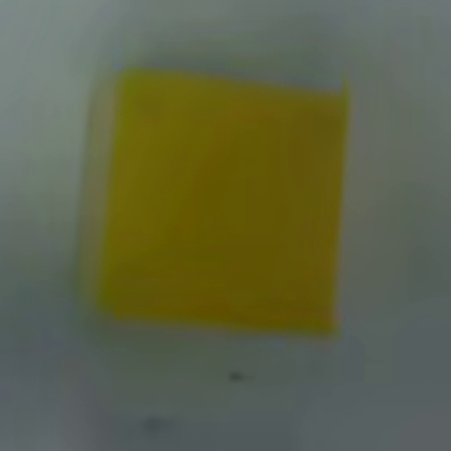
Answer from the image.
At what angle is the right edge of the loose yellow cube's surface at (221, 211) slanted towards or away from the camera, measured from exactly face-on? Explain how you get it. Normal (right, down, forward): [0.22, 0.00, -0.98]
Result: away by 13 degrees
